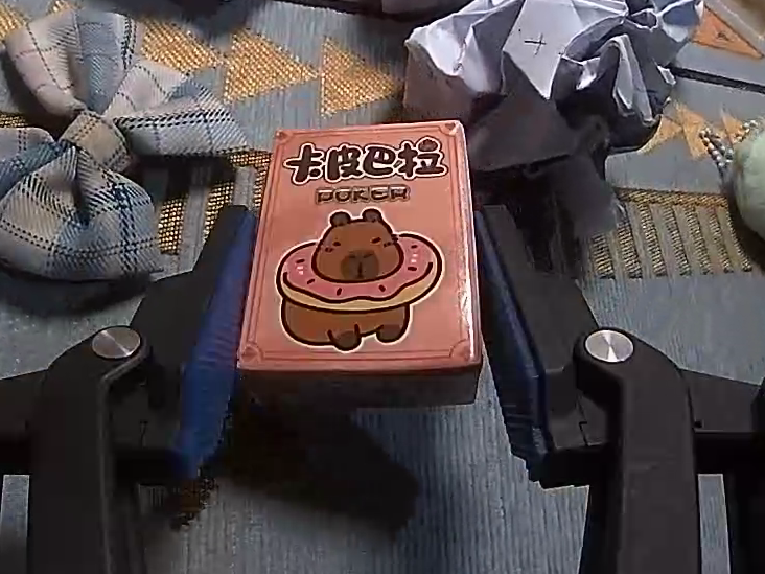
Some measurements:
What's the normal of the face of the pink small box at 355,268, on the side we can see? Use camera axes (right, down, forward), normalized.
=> (-0.09, -0.51, -0.86)
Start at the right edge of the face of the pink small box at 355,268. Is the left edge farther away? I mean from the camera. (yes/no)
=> Yes.
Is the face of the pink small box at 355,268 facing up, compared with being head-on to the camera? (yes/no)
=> Yes.
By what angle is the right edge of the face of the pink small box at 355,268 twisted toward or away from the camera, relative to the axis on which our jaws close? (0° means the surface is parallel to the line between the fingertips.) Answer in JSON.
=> {"direction": "toward", "degrees": 7}
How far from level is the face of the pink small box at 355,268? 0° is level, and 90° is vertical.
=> 25 degrees.
